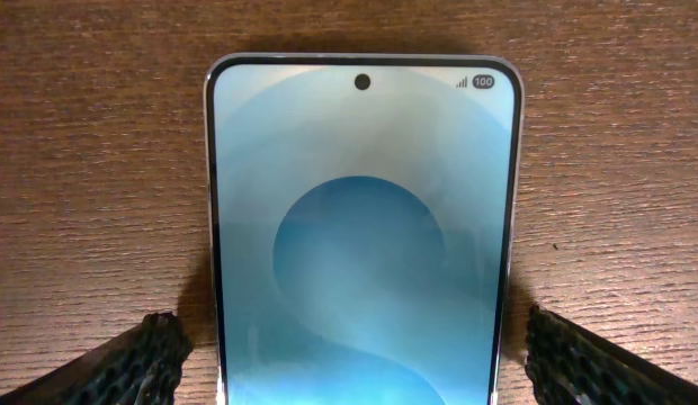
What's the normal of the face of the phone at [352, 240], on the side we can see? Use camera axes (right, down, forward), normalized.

[-0.04, 0.15, -0.99]

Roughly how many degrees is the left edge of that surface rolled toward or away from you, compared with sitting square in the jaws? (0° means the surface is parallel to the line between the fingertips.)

1 degree away

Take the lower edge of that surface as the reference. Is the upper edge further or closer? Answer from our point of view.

closer

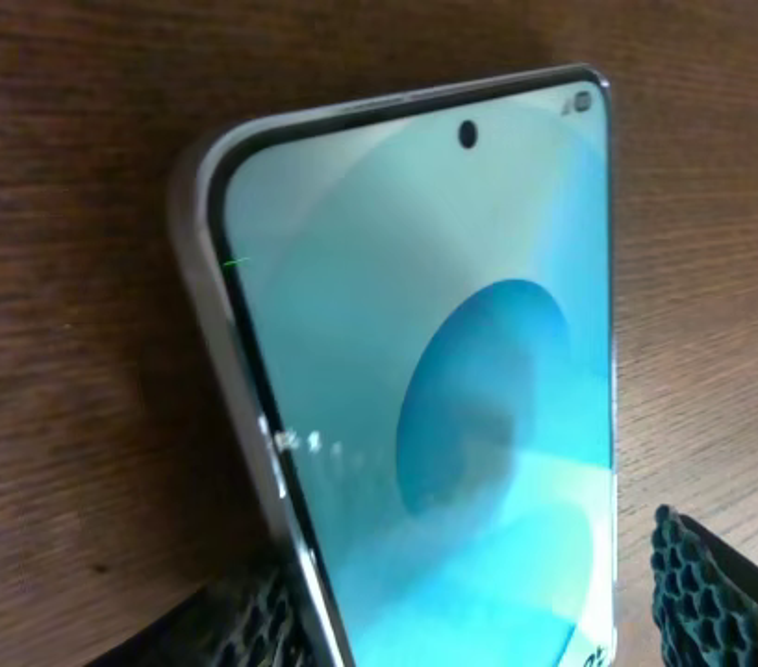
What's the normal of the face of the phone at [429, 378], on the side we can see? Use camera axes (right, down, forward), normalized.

[0.53, 0.25, -0.81]

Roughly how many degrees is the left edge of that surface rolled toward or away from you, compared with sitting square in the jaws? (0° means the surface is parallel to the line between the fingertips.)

42 degrees toward

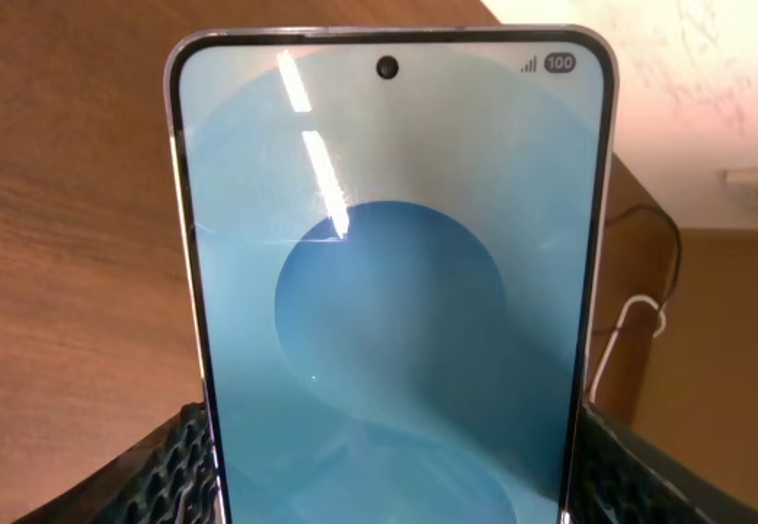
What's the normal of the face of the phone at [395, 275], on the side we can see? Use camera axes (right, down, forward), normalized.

[-0.06, 0.25, -0.97]

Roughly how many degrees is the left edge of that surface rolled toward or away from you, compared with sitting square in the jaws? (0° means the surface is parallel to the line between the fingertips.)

1 degree away

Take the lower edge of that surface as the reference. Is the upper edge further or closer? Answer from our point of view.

closer

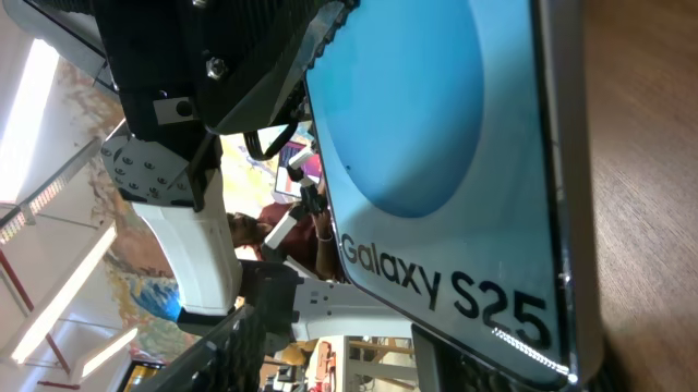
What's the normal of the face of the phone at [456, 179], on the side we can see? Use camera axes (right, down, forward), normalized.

[-0.85, 0.25, -0.47]

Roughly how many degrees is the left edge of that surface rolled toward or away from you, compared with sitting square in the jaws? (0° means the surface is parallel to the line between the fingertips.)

58 degrees away

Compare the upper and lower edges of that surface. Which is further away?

lower

